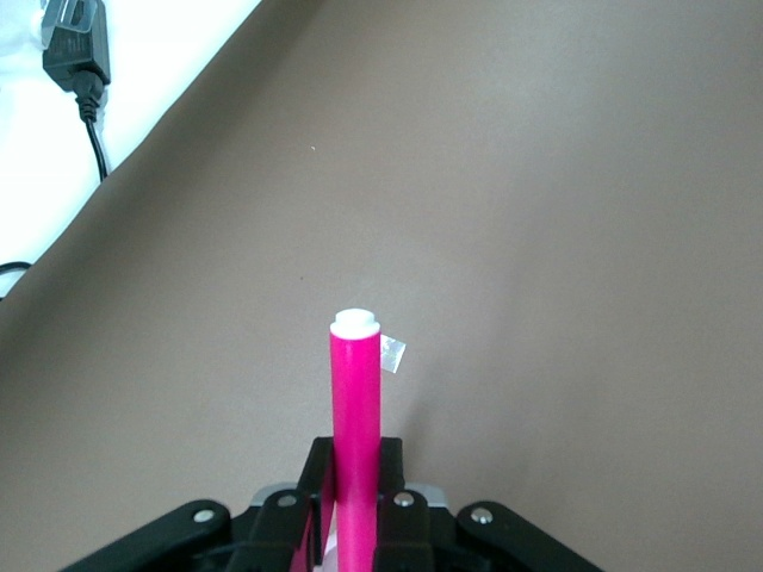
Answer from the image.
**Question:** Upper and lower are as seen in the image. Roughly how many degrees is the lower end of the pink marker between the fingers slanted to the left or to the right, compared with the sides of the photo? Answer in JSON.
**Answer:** {"direction": "none", "degrees": 0}

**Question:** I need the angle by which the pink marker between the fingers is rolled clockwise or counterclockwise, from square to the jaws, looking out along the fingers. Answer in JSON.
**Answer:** {"direction": "CW", "degrees": 3}

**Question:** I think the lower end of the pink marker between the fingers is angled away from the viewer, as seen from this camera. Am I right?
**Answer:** yes

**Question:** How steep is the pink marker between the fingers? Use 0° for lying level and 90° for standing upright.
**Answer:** 34°

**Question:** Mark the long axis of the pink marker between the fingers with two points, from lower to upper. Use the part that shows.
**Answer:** (355, 571) and (358, 309)

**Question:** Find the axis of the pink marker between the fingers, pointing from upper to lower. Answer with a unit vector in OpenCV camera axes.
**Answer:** [-0.02, 0.96, 0.26]

